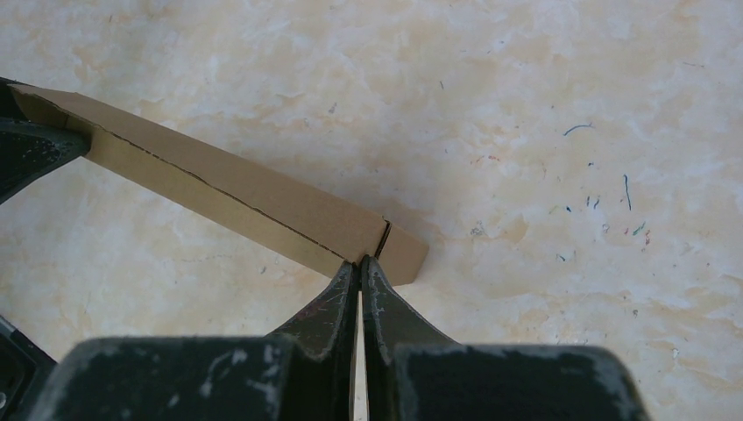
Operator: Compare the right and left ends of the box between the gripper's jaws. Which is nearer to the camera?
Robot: The right end
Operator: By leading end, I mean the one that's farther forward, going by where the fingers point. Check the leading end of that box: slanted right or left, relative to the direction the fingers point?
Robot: Left
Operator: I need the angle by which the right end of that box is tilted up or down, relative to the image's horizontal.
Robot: Down by 23°
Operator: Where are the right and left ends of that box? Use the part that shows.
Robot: <419, 269> and <8, 91>
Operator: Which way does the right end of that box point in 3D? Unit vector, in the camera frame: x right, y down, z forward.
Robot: [0.89, 0.36, -0.27]
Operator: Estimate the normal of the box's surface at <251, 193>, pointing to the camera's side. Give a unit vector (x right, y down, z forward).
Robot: [0.11, -0.74, -0.67]
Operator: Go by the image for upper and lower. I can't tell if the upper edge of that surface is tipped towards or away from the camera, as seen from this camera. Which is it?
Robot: Away from the camera
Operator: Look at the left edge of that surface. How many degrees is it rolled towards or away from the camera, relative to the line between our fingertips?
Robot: Towards the camera by 6°
